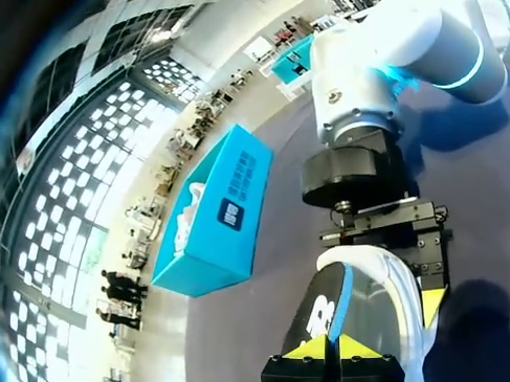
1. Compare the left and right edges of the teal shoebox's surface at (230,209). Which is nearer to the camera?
The left edge
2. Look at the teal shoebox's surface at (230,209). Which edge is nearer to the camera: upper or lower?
The lower edge
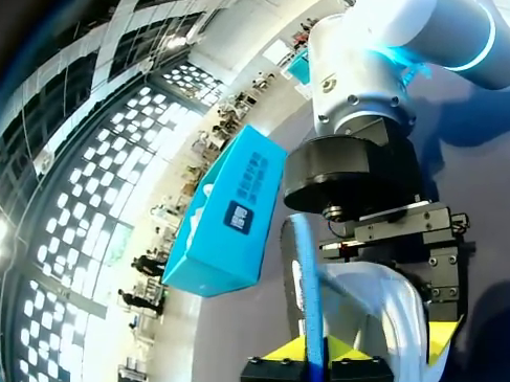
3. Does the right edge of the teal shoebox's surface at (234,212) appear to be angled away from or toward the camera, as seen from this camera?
Away
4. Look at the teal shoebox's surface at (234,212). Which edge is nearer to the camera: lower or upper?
The lower edge
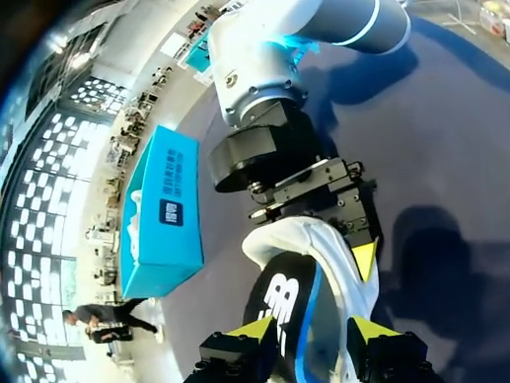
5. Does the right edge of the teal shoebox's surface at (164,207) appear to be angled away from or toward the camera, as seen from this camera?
Away
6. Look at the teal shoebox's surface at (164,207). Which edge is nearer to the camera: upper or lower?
The lower edge
